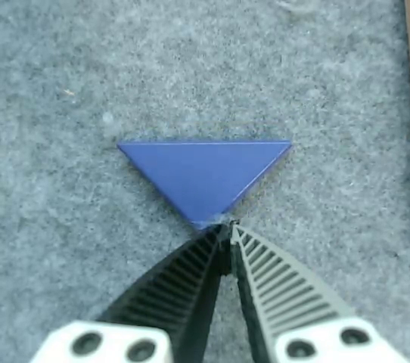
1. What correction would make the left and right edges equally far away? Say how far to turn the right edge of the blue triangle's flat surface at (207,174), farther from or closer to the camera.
turn it 8 degrees farther from the camera
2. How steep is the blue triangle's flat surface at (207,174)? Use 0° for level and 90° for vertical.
0 degrees
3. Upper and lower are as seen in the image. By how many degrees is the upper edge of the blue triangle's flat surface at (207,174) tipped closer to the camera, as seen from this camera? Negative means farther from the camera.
-3
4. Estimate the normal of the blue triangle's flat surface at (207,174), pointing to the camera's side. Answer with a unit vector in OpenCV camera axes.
x=-0.15, y=-0.04, z=-0.99
